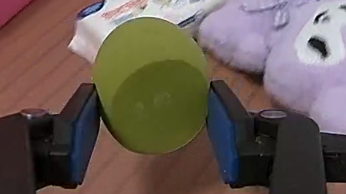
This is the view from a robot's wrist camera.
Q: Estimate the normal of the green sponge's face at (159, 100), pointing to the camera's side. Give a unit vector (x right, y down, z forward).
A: (0.24, 0.38, -0.89)
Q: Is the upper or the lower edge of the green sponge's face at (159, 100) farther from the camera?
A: Lower.
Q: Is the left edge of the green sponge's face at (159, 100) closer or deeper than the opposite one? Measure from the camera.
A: Closer.
